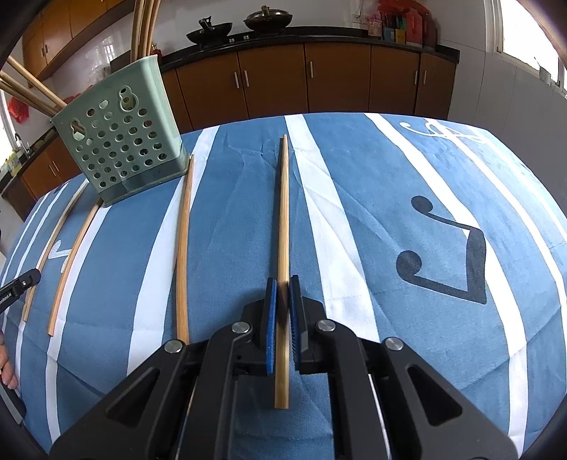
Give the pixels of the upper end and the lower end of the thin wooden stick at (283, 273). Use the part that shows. (285, 134) and (281, 408)
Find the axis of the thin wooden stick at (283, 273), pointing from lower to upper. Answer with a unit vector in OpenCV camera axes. x=0.01, y=-0.77, z=0.63
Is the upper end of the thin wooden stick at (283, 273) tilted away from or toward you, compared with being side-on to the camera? away
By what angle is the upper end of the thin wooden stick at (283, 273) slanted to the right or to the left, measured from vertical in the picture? right by 1°
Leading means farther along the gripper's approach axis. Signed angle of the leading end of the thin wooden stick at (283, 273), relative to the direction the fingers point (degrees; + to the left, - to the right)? -1
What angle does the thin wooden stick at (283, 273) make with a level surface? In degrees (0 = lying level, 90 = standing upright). 1°
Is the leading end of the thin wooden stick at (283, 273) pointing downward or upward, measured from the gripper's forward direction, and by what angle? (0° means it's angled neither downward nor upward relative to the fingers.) up by 36°
